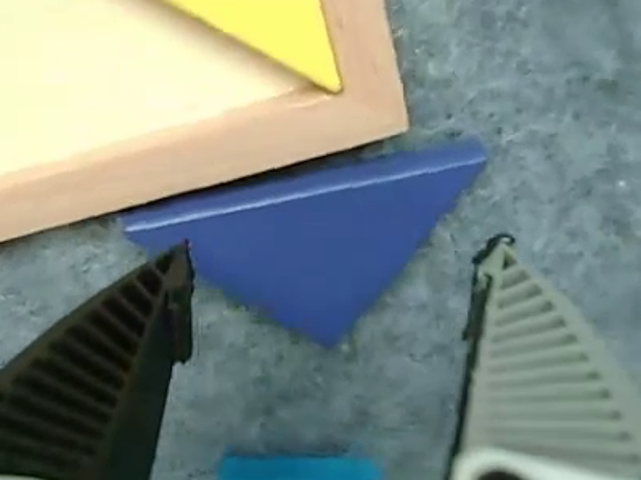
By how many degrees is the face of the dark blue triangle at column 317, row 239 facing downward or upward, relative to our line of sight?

33° downward.

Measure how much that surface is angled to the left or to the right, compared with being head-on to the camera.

7° to the right.

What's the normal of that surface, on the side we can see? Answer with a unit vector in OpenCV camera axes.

(0.11, 0.55, -0.83)

